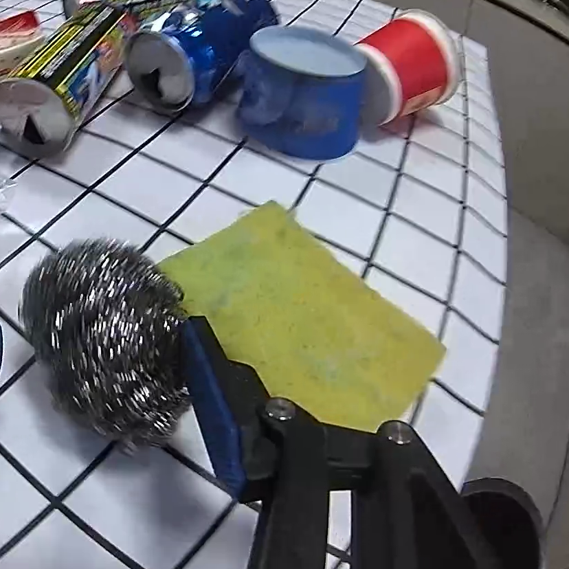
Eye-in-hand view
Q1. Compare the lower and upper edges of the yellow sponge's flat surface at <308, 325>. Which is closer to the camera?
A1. Lower

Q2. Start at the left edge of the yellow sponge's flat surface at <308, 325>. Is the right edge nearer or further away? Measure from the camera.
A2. Further away

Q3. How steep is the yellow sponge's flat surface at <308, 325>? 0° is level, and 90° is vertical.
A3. 3°

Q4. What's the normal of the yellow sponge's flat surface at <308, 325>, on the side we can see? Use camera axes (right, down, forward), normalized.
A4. x=0.24, y=-0.52, z=-0.82

